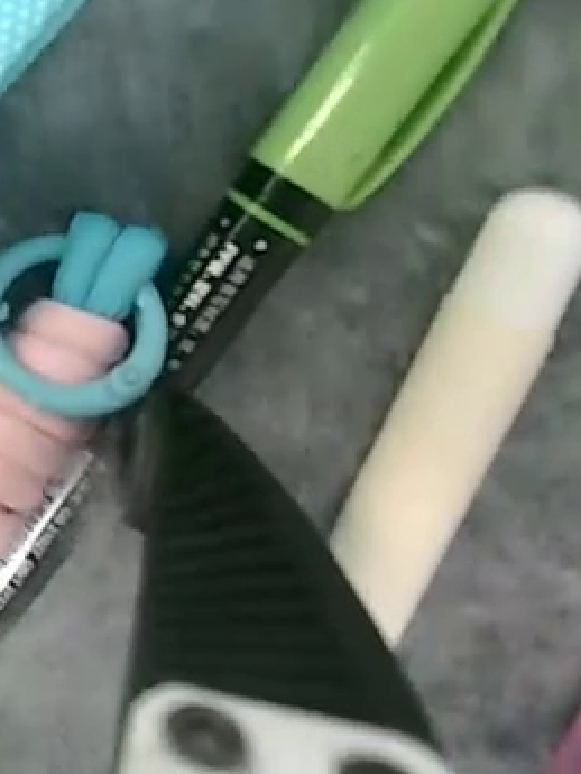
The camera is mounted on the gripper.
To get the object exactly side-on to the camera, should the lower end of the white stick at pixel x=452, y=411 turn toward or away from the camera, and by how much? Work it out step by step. Ends: lower x=348, y=622; upper x=558, y=193
Axis, upper to lower (right, down, forward): (-0.40, 0.90, 0.19)
Result: Turn it 9 deg toward the camera.
